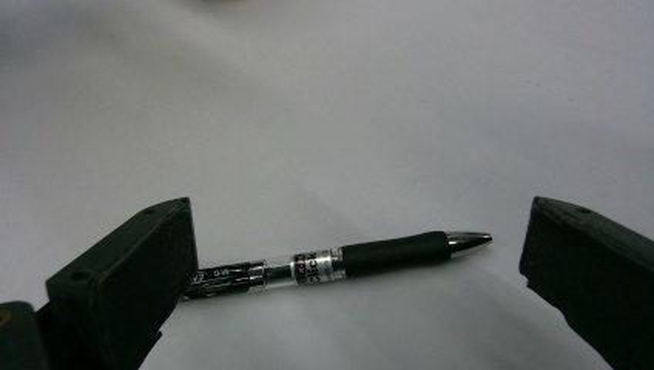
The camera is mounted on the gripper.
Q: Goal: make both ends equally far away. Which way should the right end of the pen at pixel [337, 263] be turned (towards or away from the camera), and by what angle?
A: turn it away from the camera by 6°
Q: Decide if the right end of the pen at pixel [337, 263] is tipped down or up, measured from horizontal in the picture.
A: up
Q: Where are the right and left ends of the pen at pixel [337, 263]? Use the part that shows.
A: [491, 239] and [182, 287]
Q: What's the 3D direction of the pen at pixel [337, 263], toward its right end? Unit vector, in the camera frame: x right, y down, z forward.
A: [0.98, -0.17, -0.08]
